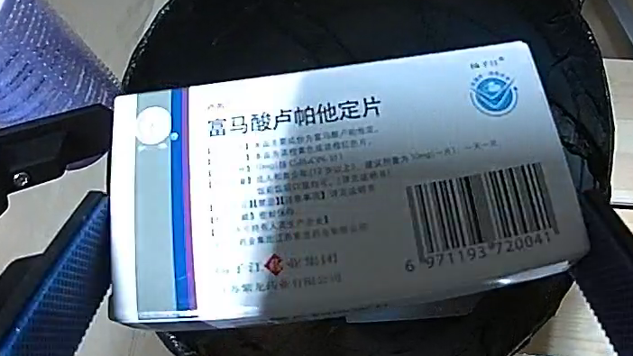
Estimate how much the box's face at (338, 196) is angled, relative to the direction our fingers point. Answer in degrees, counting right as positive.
-3

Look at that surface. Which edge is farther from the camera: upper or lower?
Upper.

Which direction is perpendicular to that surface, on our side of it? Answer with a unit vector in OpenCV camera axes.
x=-0.09, y=-0.30, z=-0.95

